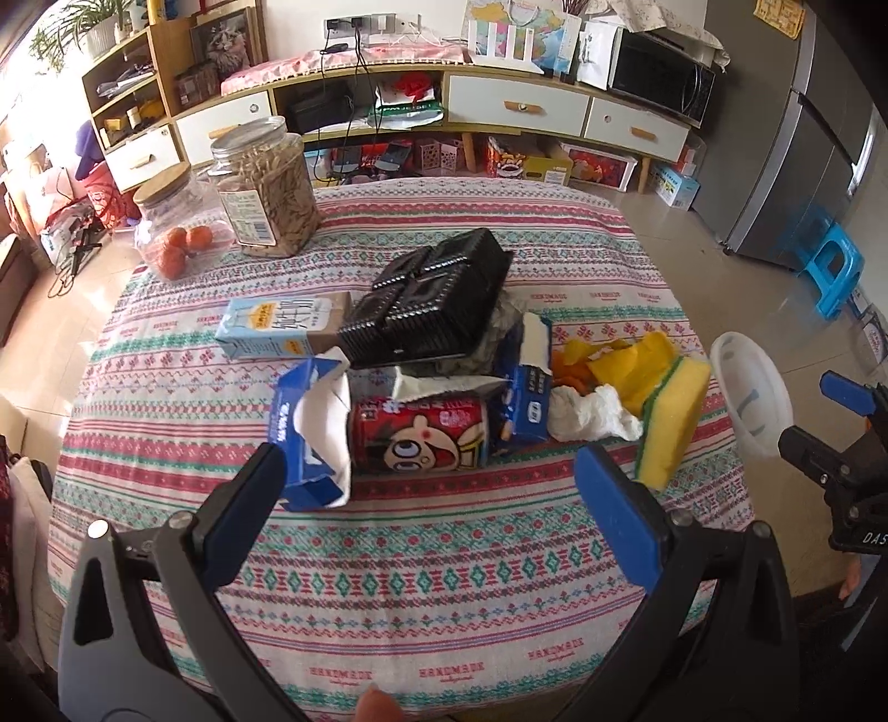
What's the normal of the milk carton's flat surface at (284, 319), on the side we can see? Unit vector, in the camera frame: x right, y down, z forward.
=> (0.03, -0.51, -0.86)
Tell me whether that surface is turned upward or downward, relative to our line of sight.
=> up
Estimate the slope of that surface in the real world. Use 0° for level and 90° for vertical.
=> 2°
